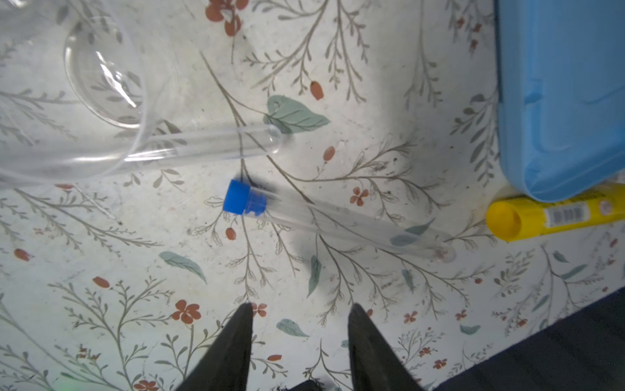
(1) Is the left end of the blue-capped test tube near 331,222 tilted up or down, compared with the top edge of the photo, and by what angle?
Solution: 15 deg up.
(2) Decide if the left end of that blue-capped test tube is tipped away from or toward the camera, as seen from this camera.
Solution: Toward the camera.
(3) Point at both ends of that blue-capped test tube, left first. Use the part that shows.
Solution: 225,194 and 455,255
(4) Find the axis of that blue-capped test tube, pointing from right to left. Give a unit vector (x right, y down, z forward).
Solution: (-0.90, -0.25, -0.36)
